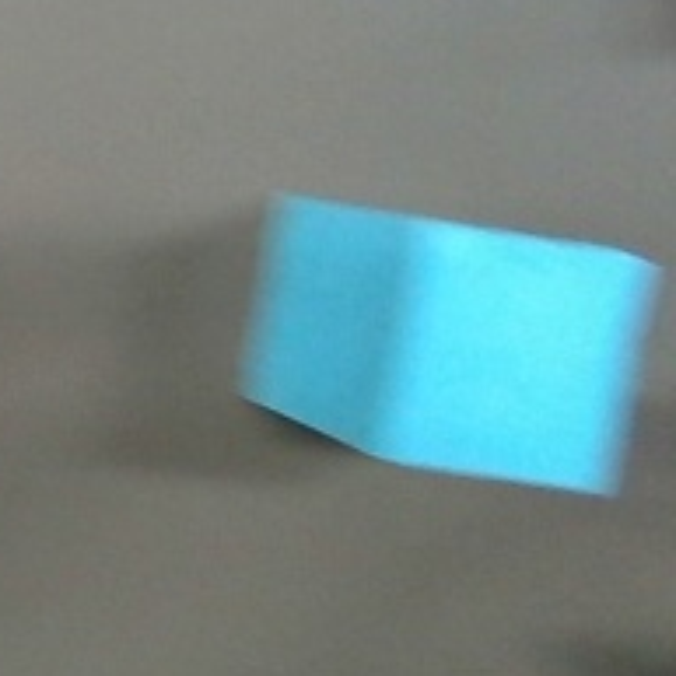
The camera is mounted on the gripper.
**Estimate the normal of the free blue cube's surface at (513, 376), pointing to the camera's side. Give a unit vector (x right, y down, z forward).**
[0.53, 0.16, -0.83]

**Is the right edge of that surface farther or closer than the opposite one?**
Farther

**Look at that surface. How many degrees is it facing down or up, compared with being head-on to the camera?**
13° down

